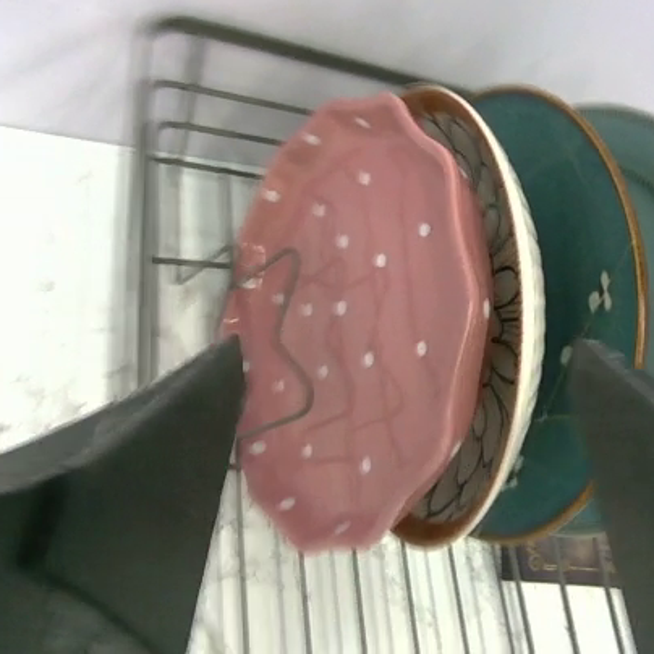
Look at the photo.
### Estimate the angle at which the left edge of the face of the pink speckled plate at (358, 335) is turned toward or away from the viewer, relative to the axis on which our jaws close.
Away by 46°.

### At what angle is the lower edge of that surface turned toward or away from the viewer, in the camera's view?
Toward by 2°.

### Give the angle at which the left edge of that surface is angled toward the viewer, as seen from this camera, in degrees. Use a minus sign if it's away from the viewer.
-51

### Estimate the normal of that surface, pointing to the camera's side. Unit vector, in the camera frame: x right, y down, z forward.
x=-0.81, y=-0.04, z=-0.59

